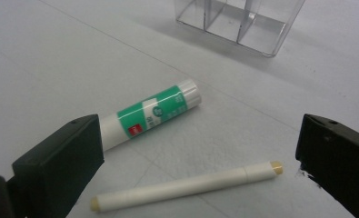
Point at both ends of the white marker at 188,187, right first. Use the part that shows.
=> 283,167 and 90,206
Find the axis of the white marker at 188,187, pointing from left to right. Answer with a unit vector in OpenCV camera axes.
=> [0.98, -0.19, 0.01]
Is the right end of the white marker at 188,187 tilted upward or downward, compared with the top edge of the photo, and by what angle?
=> 11 degrees up
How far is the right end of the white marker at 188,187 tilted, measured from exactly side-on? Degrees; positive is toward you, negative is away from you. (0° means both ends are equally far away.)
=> 2
